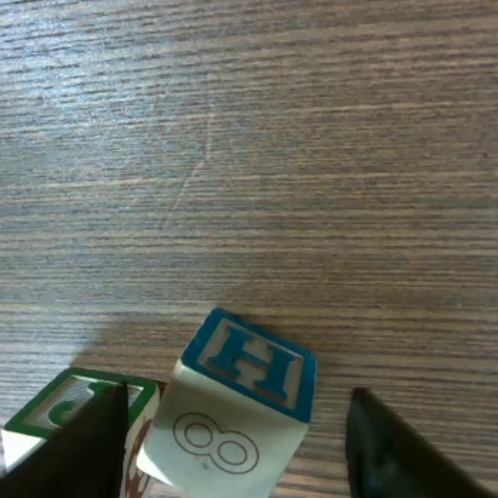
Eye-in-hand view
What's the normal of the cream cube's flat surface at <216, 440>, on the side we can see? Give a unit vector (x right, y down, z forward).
(-0.08, 0.17, -0.98)

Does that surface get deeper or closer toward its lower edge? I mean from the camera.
deeper

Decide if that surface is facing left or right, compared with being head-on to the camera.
left

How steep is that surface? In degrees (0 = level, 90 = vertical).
8°

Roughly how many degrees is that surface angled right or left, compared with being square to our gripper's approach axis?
left by 6°

